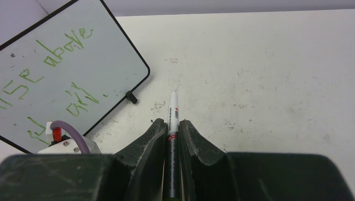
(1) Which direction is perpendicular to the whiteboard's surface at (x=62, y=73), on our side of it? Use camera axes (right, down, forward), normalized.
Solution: x=0.61, y=0.25, z=-0.75
